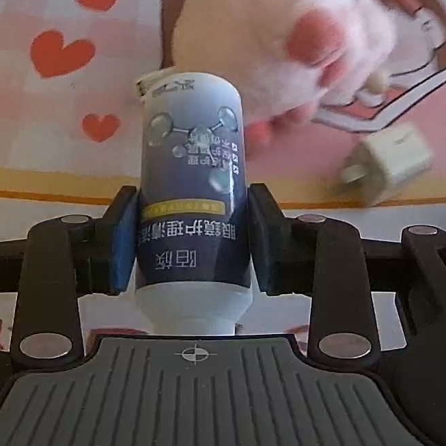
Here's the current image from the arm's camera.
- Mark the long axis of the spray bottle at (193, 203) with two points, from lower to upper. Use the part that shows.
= (195, 336) and (192, 70)
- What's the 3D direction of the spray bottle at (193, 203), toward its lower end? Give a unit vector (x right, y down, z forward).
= (0.04, 0.95, -0.32)
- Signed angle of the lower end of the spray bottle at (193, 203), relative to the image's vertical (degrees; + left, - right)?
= -1
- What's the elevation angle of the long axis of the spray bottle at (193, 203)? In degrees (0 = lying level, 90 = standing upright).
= 7°
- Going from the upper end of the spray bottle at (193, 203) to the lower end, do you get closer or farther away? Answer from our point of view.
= Closer
